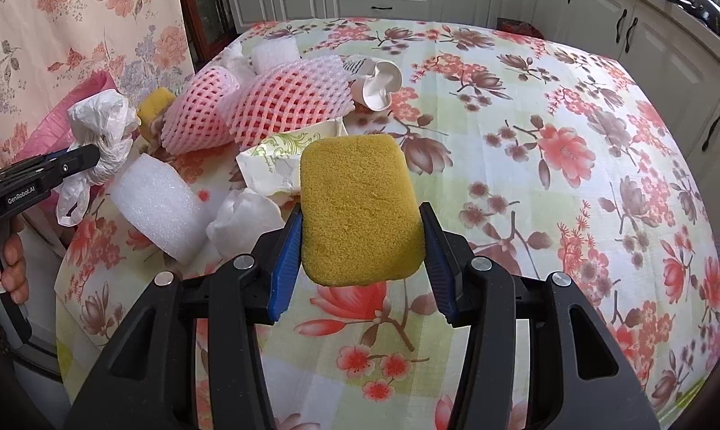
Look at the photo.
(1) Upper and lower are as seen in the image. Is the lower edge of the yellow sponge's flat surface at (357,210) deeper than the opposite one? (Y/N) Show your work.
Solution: Normal (right, down, forward): [0.01, -0.32, -0.95]
Result: N
